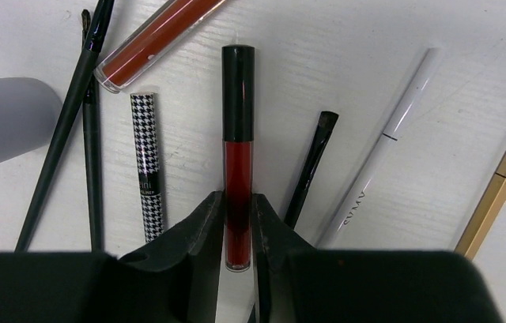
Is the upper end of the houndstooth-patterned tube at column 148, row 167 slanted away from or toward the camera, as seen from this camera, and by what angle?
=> Toward the camera by 18 deg
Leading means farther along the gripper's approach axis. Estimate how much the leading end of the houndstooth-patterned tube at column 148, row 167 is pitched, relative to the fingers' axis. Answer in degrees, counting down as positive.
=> -57
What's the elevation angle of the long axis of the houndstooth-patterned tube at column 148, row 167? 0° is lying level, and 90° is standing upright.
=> 1 deg
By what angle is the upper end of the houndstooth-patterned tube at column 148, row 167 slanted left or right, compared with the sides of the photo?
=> Left by 5 deg
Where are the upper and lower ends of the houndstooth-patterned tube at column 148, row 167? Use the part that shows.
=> column 142, row 93 and column 155, row 241
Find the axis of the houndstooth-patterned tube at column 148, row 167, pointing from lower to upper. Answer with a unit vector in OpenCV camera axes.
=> [0.02, -0.96, -0.29]
